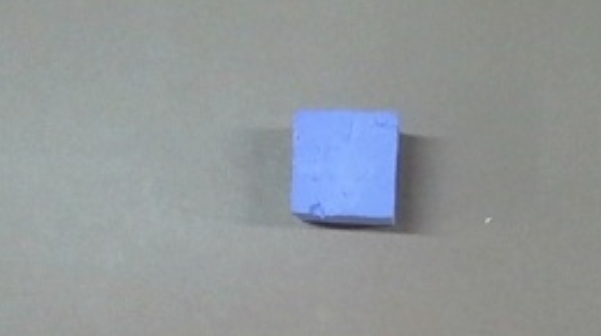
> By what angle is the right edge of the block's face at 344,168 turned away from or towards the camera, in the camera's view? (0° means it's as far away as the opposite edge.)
Towards the camera by 4°.
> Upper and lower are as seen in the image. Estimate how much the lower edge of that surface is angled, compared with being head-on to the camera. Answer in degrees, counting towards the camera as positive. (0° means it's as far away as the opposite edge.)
6
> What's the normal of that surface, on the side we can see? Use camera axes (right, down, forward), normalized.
x=-0.12, y=-0.11, z=-0.99
